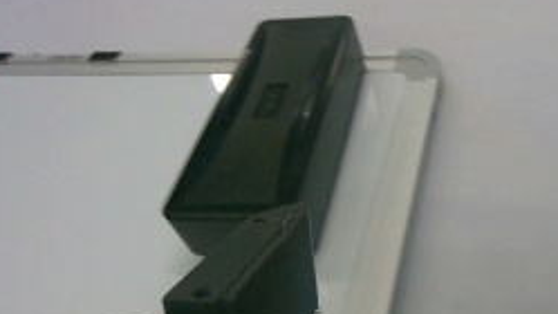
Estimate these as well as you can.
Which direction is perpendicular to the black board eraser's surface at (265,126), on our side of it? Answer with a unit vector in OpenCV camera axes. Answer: [-0.34, -0.68, -0.64]
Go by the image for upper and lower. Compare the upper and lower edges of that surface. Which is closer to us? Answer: lower
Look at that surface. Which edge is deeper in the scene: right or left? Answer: left
